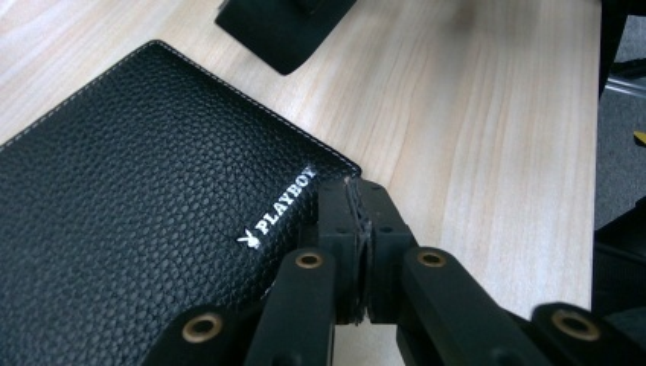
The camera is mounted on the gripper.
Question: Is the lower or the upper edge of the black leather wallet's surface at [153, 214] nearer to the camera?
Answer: The lower edge

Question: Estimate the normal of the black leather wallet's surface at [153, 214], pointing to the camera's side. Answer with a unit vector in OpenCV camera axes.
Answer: (0.05, -0.41, -0.91)

